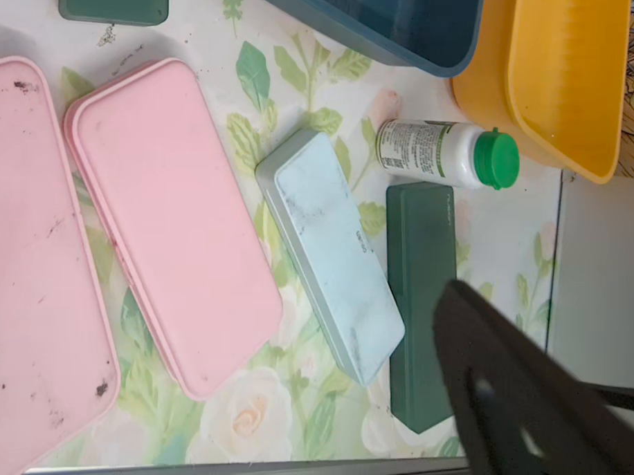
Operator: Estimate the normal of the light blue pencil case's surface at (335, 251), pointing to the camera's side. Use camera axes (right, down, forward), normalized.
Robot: [0.65, 0.27, -0.71]
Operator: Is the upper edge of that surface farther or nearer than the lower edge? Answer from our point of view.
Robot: nearer
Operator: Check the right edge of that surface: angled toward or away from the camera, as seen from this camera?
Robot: away from the camera
